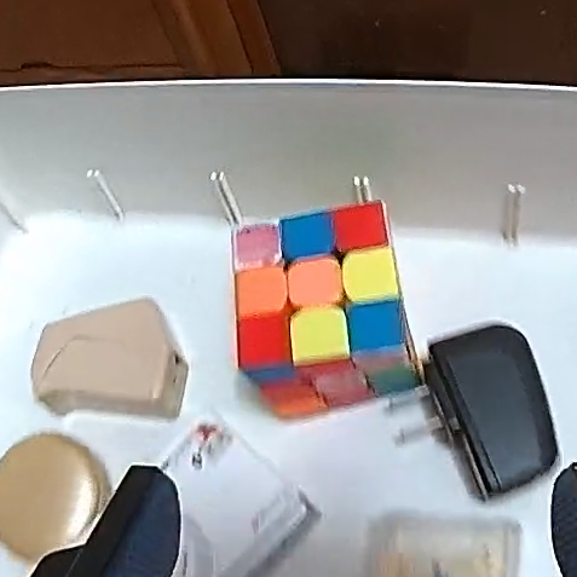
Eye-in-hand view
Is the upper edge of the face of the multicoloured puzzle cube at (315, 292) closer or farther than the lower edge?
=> Farther.
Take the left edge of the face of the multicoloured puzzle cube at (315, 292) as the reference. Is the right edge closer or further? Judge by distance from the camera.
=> Closer.
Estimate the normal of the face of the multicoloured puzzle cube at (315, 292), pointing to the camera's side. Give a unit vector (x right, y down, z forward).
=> x=-0.22, y=-0.43, z=-0.88
